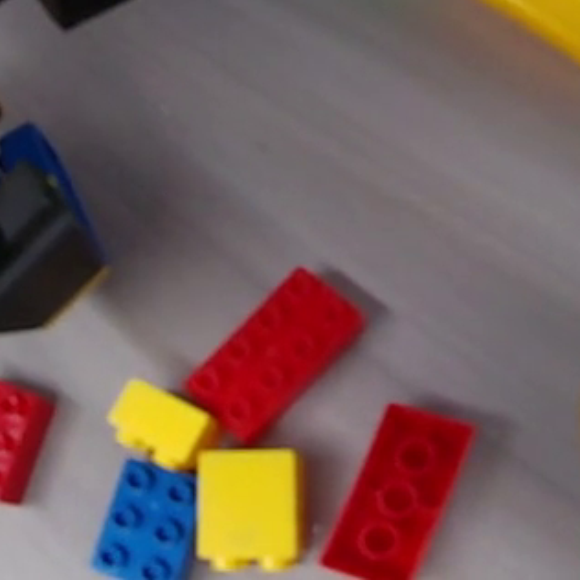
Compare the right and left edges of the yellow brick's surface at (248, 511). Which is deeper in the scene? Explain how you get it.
Normal (right, down, forward): x=-0.17, y=-0.33, z=-0.93
Result: left
